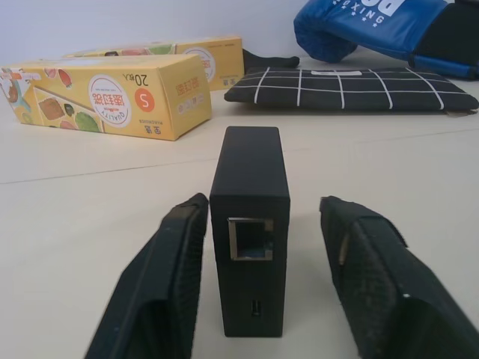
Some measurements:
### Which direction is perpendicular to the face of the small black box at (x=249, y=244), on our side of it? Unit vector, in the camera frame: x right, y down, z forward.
x=-0.08, y=0.43, z=-0.90

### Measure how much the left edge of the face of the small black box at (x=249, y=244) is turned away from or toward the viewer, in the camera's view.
4 deg away from the viewer

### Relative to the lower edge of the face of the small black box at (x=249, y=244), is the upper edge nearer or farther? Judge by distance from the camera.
nearer

